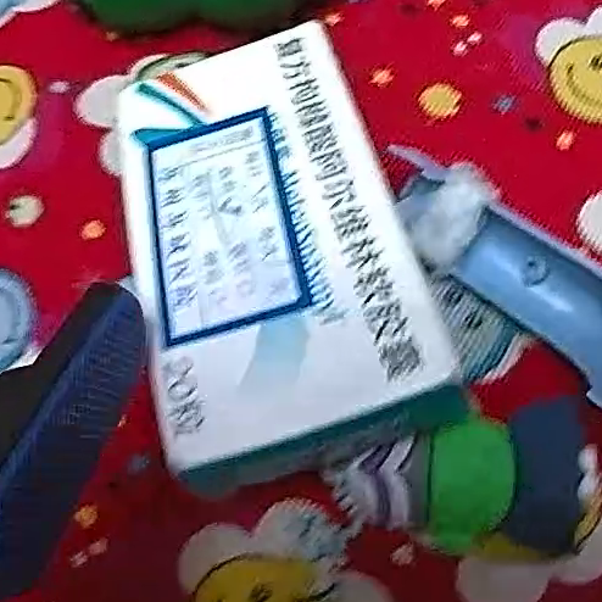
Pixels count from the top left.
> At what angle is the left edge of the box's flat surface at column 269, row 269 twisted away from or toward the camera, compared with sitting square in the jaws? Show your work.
Normal (right, down, forward): (-0.22, -0.43, -0.87)
Line between the fingertips: (0.99, 0.02, -0.14)
Result: 6° away from the camera
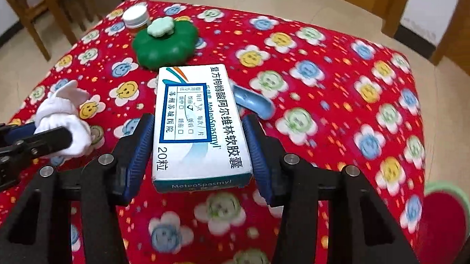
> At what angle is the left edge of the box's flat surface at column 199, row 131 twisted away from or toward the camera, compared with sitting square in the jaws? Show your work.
Normal (right, down, forward): (0.15, -0.56, -0.81)
Line between the fingertips: (0.99, -0.02, 0.16)
Result: 2° toward the camera
